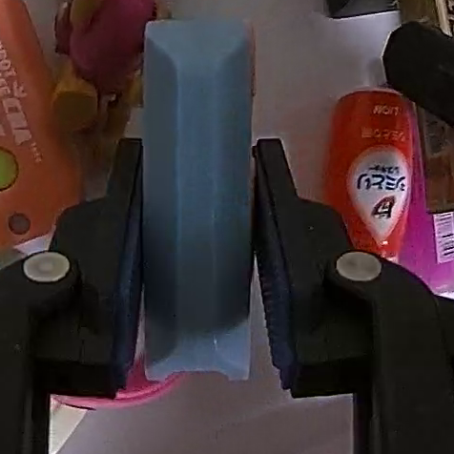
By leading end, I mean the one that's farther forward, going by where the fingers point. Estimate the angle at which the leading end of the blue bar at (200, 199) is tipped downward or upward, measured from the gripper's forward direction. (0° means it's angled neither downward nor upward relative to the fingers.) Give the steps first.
Ends: upper (202, 18); lower (198, 379)
Axis, lower to upper (right, down, forward): x=0.01, y=-0.96, z=-0.26
Fingers: x=-0.06, y=-0.60, z=0.80
Result: Up by 69 degrees

